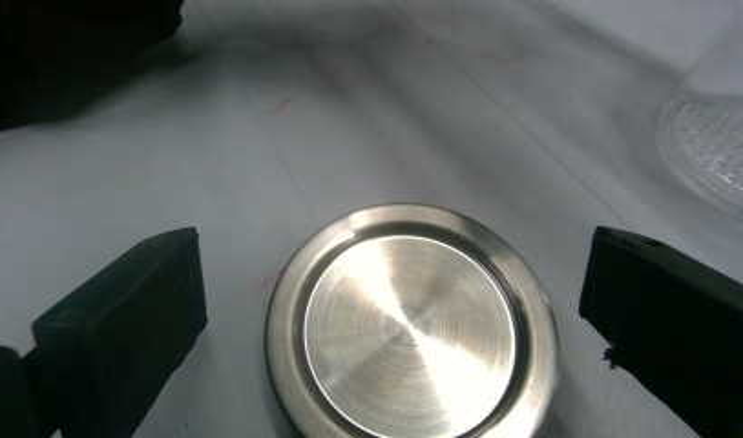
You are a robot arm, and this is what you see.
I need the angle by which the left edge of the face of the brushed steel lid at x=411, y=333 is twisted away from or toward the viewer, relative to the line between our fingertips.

Away from the viewer by 3 degrees.

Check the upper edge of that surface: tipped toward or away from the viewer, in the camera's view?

Away from the viewer.

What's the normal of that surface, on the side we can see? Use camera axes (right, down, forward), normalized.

x=-0.01, y=-0.54, z=-0.84

